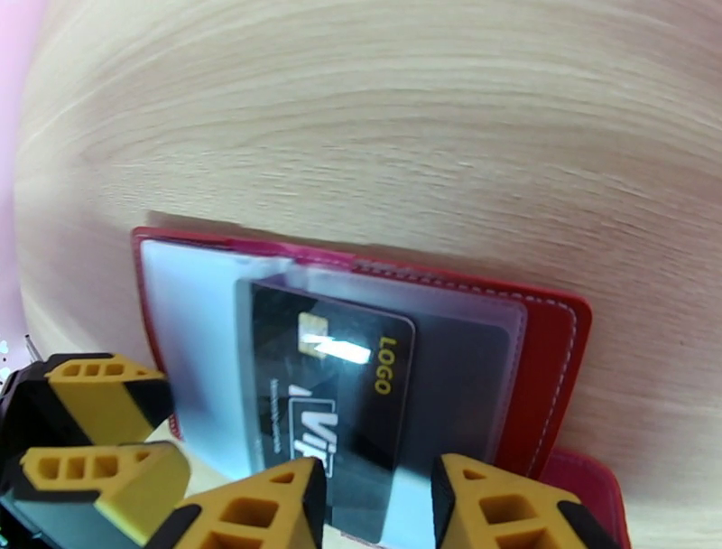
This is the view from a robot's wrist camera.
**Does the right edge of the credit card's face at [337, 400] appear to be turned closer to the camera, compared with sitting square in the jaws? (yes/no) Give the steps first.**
Normal (right, down, forward): x=-0.44, y=0.17, z=-0.88
Line between the fingertips: x=1.00, y=-0.01, z=-0.04
Result: yes

